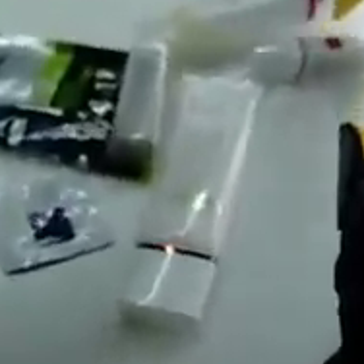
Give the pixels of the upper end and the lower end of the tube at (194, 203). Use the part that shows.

(226, 76) and (151, 323)

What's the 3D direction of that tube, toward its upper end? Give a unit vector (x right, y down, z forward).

(0.22, -0.75, 0.62)

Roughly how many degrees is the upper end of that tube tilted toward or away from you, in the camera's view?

Away by 40°

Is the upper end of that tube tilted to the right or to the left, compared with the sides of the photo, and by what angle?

Right by 17°

